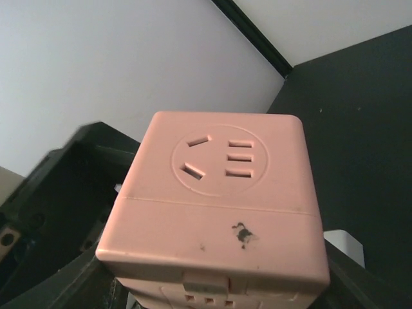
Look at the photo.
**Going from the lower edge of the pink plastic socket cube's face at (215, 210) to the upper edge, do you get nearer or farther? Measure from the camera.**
farther

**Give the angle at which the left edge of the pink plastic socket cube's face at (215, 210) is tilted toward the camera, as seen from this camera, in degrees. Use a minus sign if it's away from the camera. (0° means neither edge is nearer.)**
-1

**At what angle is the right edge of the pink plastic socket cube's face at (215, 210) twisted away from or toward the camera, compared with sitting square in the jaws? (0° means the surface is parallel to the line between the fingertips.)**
2° toward the camera

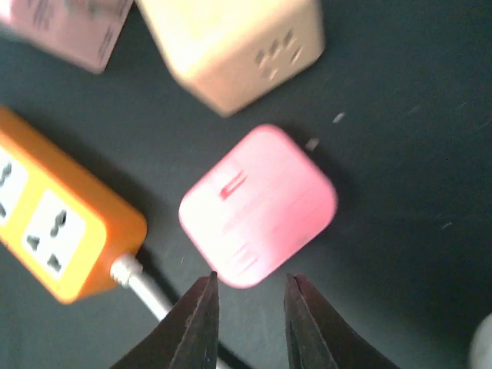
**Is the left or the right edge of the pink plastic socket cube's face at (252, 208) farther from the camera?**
the left edge

